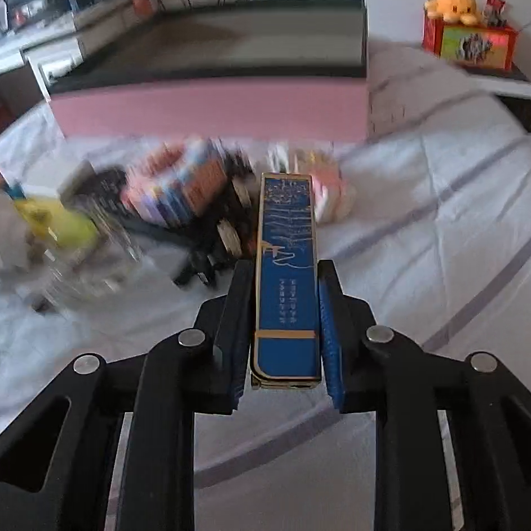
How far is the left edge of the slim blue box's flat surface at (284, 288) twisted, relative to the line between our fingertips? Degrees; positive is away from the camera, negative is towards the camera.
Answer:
-2
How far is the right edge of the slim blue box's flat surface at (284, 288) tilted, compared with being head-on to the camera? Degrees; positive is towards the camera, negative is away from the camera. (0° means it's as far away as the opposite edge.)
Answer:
-3
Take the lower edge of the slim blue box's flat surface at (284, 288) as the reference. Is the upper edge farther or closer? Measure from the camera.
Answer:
farther
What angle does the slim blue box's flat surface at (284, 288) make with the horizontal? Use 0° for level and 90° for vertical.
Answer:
9°
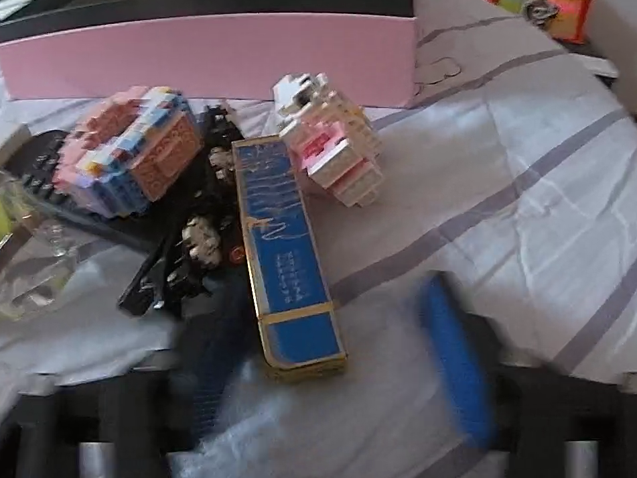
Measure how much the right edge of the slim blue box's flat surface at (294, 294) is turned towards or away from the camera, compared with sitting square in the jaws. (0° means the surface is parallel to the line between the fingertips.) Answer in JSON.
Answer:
{"direction": "away", "degrees": 1}
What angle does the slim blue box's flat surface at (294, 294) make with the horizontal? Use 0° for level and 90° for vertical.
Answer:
10°
